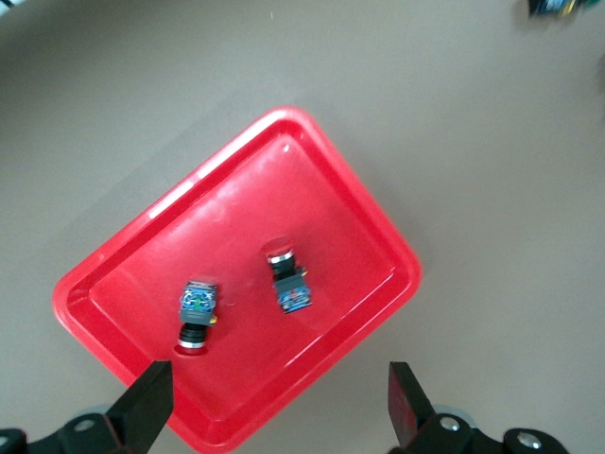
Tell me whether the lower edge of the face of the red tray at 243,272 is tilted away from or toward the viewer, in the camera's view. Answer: away
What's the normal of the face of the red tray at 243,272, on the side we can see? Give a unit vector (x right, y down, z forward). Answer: (0.15, 0.09, -0.98)
